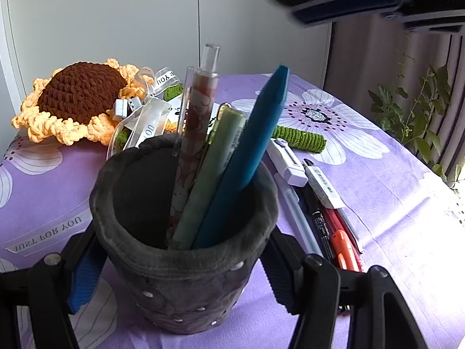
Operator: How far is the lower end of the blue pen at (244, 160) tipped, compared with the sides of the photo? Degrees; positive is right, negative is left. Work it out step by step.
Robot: Ends: lower (198, 251); upper (284, 66)
Result: -25
